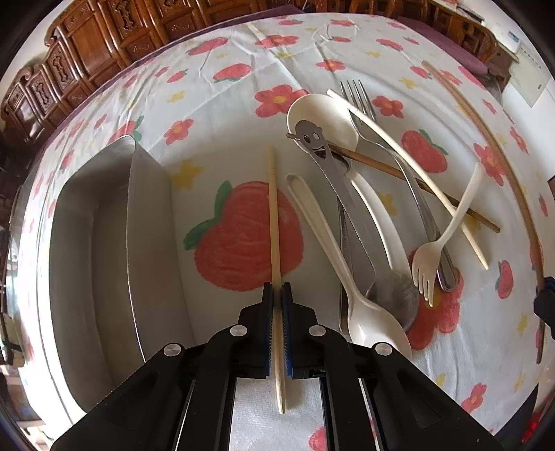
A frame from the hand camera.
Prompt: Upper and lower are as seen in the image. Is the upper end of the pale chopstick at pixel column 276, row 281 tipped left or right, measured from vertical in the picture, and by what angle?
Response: 2 degrees left

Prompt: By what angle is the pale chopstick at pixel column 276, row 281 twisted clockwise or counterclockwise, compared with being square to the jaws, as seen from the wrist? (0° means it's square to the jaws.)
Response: 3 degrees counterclockwise

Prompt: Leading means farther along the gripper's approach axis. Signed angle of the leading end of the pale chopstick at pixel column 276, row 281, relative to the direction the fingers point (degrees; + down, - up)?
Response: -58

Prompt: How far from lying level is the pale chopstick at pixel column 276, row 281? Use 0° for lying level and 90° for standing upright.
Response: 0 degrees

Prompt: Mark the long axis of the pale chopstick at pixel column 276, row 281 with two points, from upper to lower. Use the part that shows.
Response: column 271, row 145 and column 281, row 414

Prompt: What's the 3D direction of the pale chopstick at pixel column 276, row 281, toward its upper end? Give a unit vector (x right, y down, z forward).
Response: [-0.04, -0.94, 0.33]

